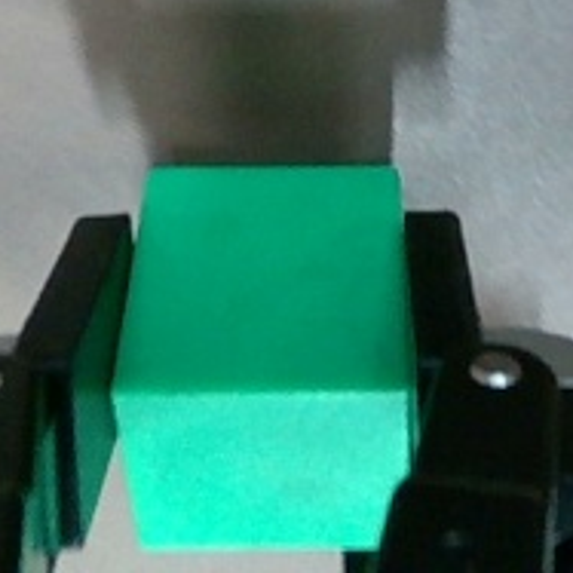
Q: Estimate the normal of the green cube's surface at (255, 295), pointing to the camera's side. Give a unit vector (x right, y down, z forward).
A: (-0.02, -0.65, -0.76)
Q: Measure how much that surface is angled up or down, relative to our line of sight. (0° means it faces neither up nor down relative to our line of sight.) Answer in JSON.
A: {"direction": "up", "degrees": 40}
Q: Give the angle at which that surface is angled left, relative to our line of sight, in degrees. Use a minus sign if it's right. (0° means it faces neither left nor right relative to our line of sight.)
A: 2
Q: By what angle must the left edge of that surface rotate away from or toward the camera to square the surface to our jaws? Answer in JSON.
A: {"turn": "away", "degrees": 1}
